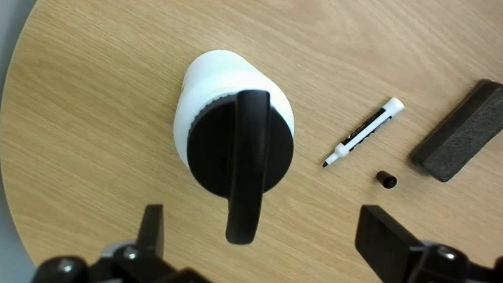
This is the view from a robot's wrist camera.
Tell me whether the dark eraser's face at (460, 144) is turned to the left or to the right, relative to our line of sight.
to the right
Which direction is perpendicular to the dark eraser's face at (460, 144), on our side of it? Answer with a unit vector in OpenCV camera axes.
x=0.12, y=0.29, z=-0.95
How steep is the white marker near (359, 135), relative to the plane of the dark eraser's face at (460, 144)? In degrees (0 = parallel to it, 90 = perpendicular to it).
2°
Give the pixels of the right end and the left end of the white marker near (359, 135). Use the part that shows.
(400, 101) and (323, 166)
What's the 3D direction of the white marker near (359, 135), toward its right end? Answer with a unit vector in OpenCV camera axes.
x=0.71, y=-0.68, z=-0.16
